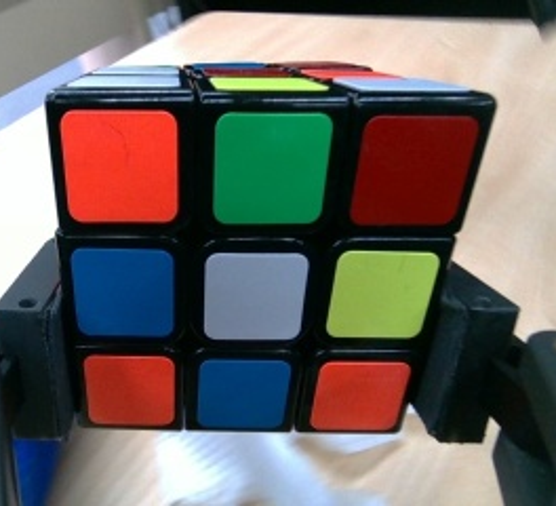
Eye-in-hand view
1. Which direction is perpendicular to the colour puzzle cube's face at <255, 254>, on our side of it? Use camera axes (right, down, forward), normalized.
x=0.15, y=0.39, z=-0.91
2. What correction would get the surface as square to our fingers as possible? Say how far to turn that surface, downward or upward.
turn it upward by 5°
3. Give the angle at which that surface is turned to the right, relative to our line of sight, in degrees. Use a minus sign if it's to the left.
7
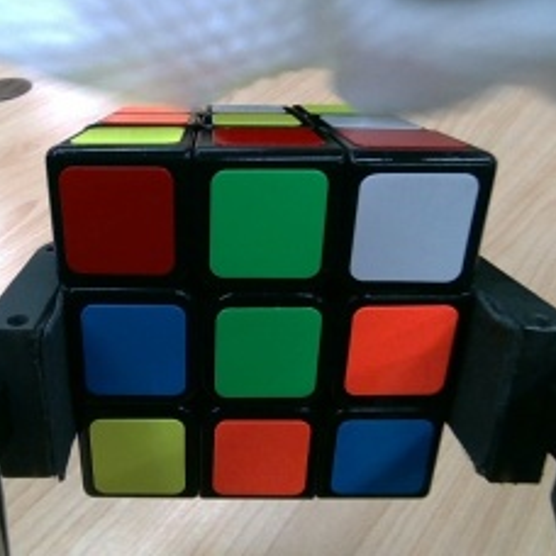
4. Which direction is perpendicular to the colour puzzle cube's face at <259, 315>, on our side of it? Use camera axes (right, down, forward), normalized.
x=0.10, y=0.31, z=-0.94
